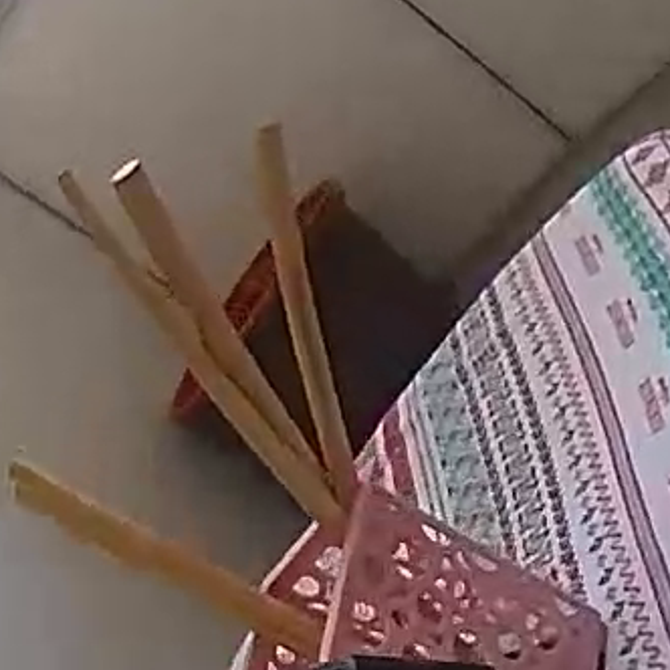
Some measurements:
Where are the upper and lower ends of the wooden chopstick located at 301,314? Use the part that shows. 270,124 and 346,502
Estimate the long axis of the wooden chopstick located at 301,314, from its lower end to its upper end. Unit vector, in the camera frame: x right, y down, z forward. (-0.27, -0.95, -0.14)
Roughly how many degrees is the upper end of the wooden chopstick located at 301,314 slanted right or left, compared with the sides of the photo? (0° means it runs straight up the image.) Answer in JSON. {"direction": "left", "degrees": 11}
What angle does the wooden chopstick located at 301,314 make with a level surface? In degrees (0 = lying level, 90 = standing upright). 49°
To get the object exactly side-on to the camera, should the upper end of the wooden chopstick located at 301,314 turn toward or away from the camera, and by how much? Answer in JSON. {"turn": "away", "degrees": 7}
